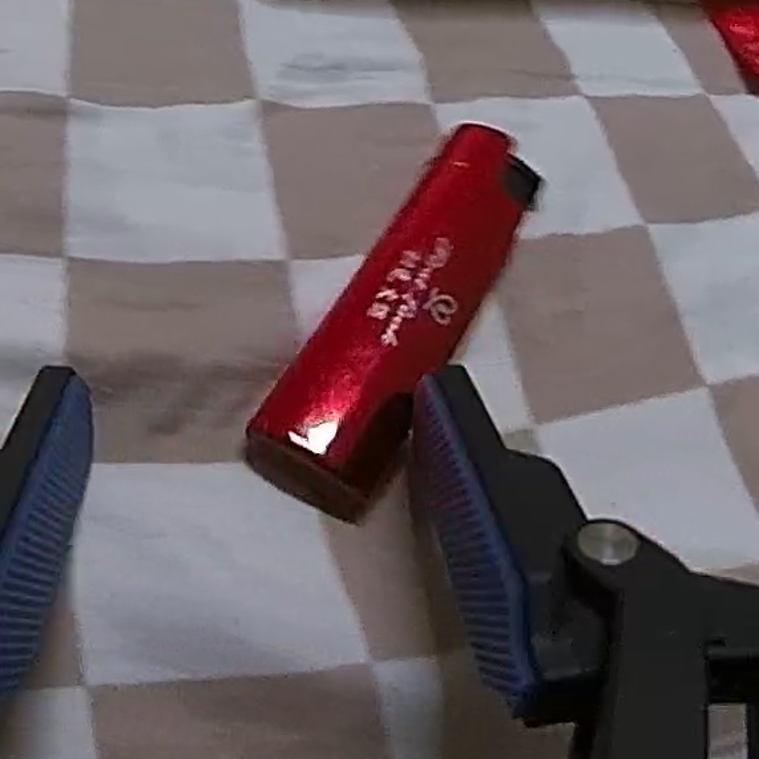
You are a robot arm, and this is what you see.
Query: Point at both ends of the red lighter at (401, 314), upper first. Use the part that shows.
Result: (509, 136) and (285, 488)
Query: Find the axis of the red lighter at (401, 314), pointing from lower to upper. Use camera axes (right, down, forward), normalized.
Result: x=0.47, y=-0.74, z=0.49
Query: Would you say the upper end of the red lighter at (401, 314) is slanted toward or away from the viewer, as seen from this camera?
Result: Away.
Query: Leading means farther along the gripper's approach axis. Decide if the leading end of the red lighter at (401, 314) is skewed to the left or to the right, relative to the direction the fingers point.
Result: Right.
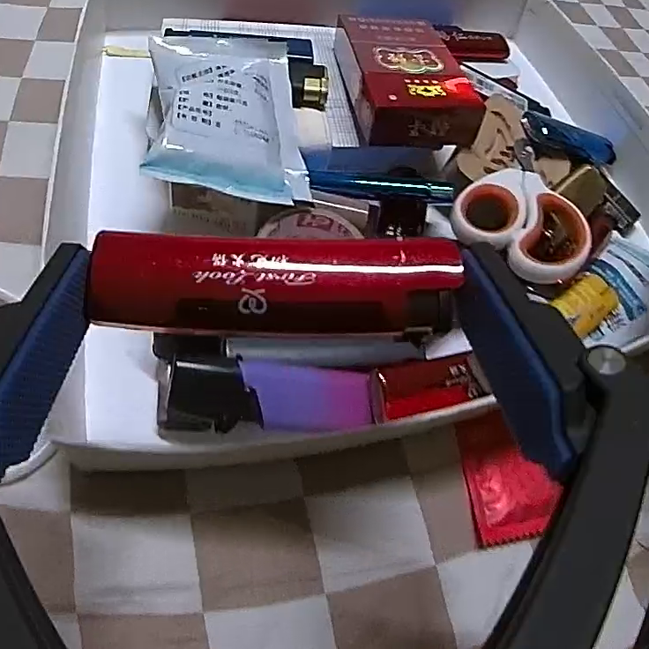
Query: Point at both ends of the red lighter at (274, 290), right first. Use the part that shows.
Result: (463, 285) and (86, 280)
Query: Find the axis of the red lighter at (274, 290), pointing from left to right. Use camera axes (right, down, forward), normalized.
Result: x=1.00, y=0.00, z=0.09
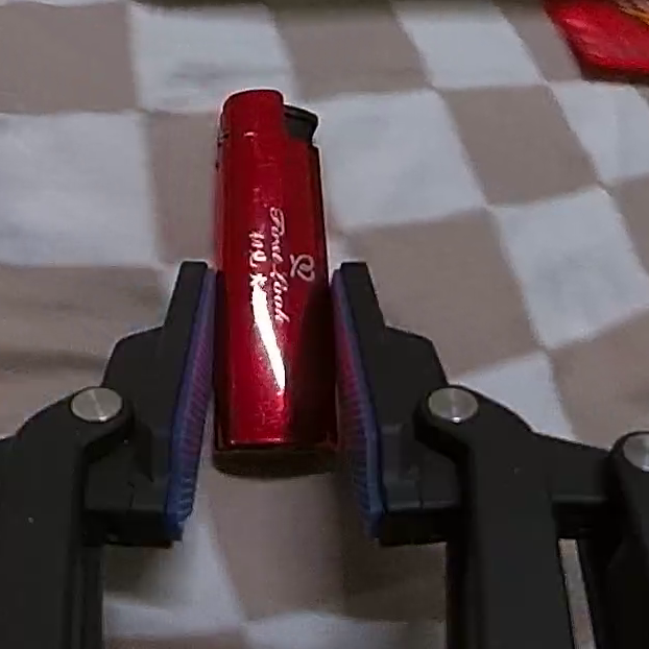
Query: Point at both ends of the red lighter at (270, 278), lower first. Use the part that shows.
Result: (278, 466) and (263, 89)
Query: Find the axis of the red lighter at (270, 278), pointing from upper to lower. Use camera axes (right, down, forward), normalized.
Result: x=0.08, y=0.94, z=-0.34
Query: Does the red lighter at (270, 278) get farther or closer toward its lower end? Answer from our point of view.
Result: Closer.
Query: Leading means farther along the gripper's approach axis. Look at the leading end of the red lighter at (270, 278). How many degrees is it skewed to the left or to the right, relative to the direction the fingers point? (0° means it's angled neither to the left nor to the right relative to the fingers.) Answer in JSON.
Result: {"direction": "left", "degrees": 2}
